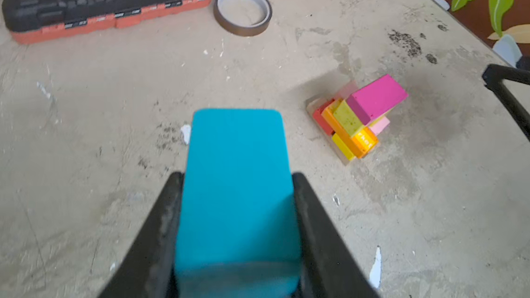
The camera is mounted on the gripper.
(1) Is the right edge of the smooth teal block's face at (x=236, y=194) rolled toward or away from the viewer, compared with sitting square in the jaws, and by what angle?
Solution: away by 1°
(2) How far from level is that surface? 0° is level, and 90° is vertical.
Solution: 14°
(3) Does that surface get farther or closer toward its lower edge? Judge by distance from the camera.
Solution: closer
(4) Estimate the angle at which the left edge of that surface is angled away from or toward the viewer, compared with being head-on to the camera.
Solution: toward by 2°
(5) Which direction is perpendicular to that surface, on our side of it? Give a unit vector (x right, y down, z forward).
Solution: x=0.08, y=-0.57, z=-0.82
